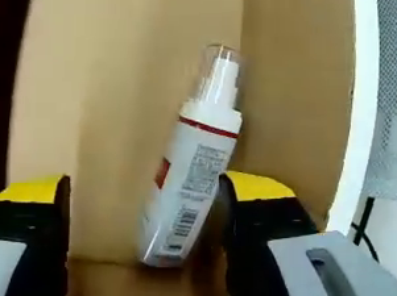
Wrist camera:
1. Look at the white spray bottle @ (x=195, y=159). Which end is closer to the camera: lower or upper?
upper
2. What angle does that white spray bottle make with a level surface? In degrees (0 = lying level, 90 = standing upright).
2 degrees
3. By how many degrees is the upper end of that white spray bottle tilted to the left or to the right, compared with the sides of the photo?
18 degrees right
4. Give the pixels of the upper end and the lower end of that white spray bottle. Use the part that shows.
(x=226, y=47) and (x=154, y=268)
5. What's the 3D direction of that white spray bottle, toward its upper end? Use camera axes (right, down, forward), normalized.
x=0.28, y=-0.95, z=-0.09
